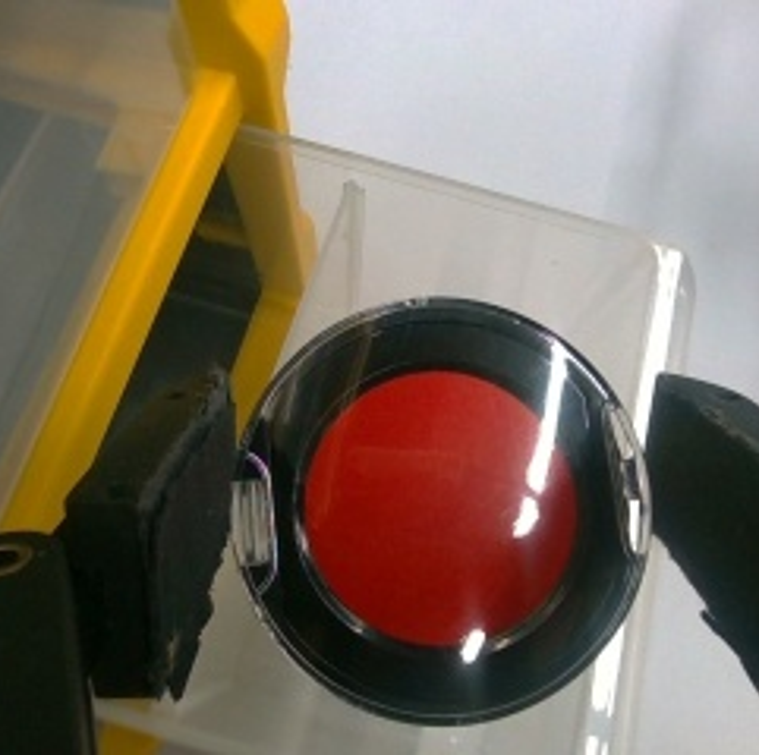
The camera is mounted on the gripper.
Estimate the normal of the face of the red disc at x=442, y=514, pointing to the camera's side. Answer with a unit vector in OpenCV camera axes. (0.00, -0.20, -0.98)
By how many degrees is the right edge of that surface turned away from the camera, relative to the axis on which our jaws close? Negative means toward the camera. 0
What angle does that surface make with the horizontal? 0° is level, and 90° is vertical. 9 degrees
